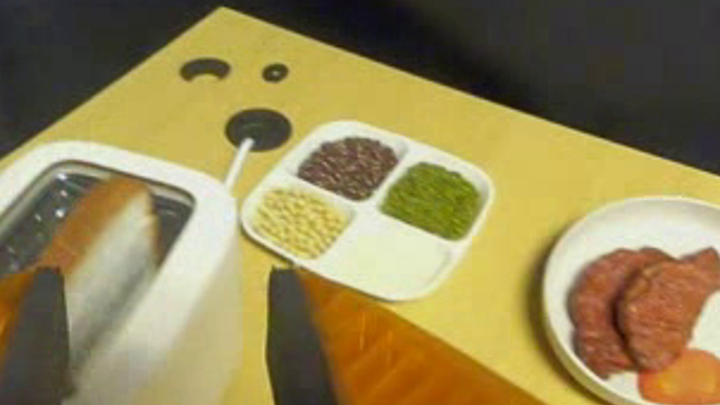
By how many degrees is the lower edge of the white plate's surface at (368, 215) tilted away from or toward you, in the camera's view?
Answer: 40° toward
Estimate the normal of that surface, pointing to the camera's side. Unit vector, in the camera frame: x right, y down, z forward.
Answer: x=0.12, y=-0.65, z=-0.75
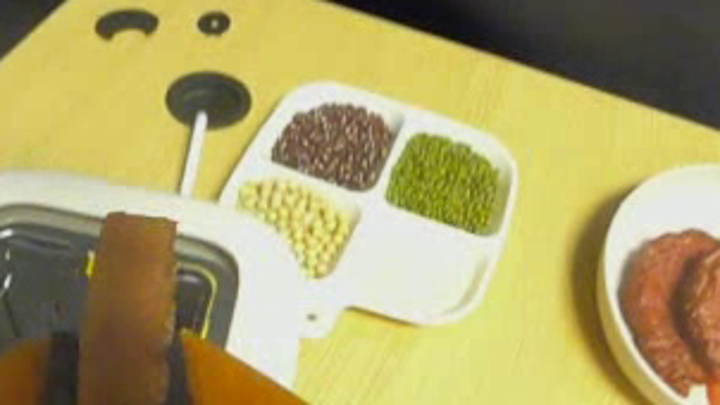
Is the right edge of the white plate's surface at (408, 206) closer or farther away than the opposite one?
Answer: Farther away
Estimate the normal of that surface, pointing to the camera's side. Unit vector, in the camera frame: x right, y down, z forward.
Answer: x=0.21, y=-0.59, z=-0.78
